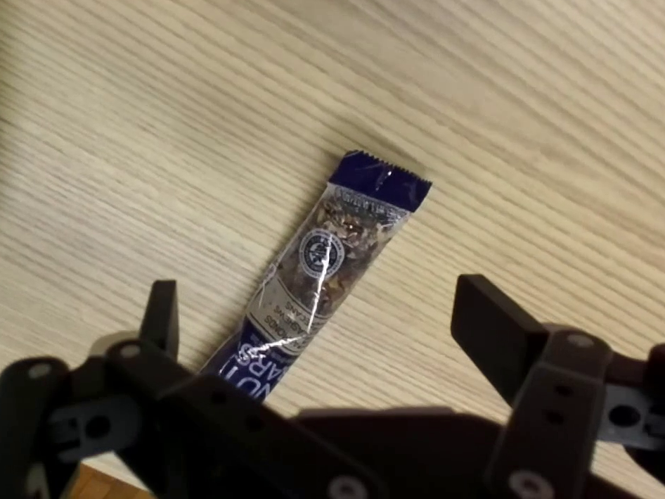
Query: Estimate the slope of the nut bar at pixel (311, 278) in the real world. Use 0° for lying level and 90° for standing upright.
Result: 2 degrees
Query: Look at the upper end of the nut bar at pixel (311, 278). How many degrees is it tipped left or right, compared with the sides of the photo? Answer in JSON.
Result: {"direction": "right", "degrees": 35}
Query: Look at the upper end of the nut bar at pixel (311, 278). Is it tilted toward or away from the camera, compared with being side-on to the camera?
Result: Toward
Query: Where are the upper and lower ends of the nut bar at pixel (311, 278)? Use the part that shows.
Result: (393, 160) and (231, 394)
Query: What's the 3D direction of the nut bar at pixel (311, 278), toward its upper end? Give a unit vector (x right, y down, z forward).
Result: (0.55, -0.81, -0.22)
